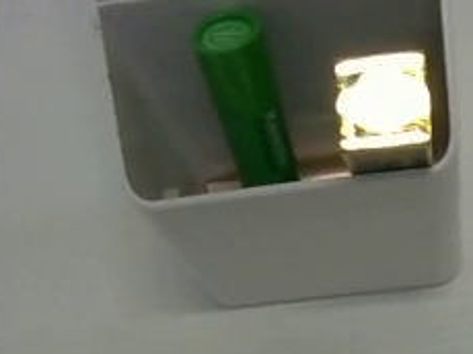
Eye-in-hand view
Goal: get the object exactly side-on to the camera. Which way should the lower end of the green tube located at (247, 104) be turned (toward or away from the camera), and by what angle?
turn it toward the camera by 30 deg
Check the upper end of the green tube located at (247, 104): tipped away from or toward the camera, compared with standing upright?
away
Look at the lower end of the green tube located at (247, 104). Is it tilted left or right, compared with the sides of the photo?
right
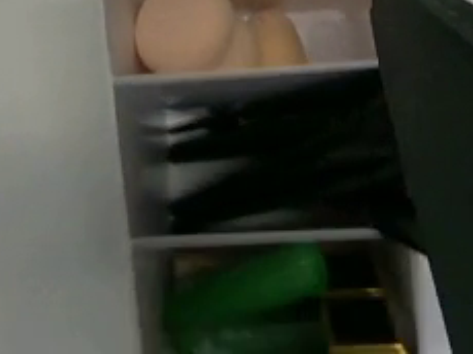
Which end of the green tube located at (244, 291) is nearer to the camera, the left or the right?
right
